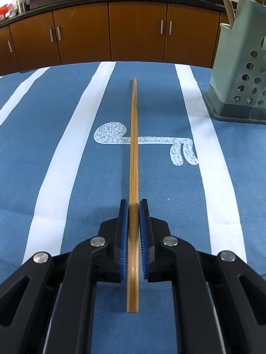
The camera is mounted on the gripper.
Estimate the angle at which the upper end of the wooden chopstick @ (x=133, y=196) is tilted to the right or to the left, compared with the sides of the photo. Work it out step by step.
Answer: Ends: upper (x=134, y=77); lower (x=133, y=312)
Result: 0 deg
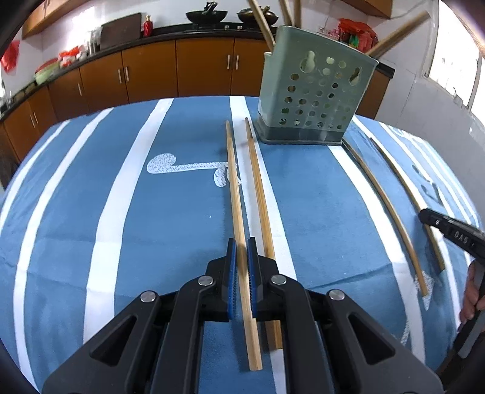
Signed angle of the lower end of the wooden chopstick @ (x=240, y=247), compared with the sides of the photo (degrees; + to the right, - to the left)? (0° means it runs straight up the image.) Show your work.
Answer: Ends: lower (x=255, y=370); upper (x=227, y=121)
Result: 6
